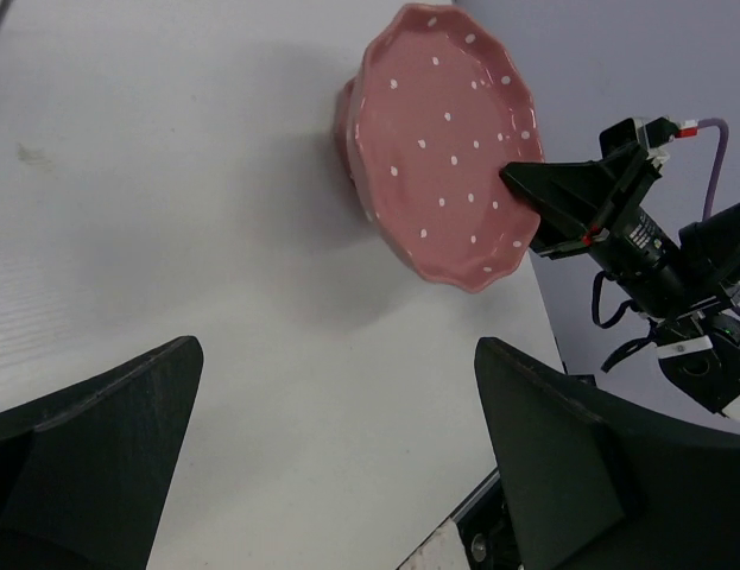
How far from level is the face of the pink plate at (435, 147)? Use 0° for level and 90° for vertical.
11°
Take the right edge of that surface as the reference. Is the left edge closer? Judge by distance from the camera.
yes
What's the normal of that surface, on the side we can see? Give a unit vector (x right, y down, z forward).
(0.63, 0.00, -0.78)
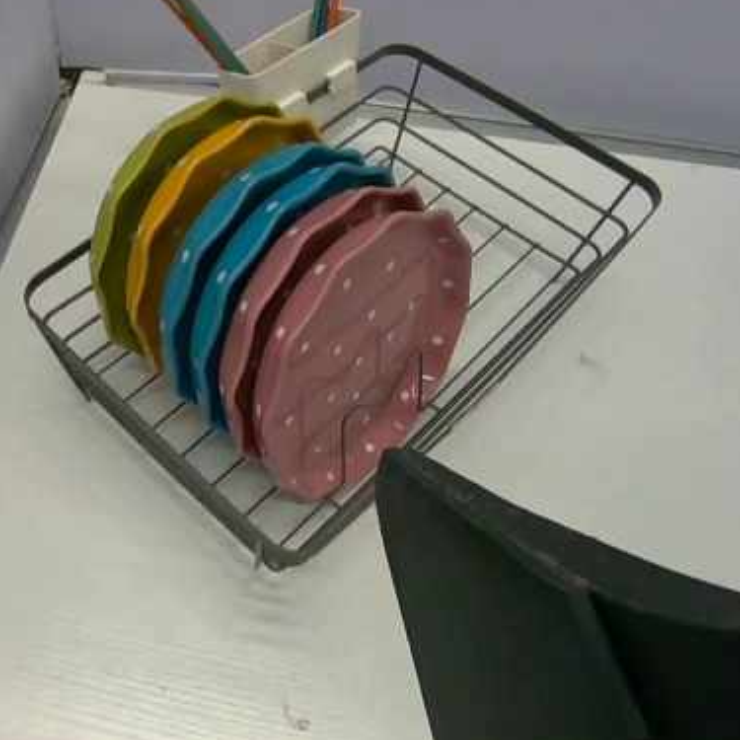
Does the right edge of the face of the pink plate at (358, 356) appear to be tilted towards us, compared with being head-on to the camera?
no
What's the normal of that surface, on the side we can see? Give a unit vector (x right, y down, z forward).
(0.78, 0.41, -0.47)
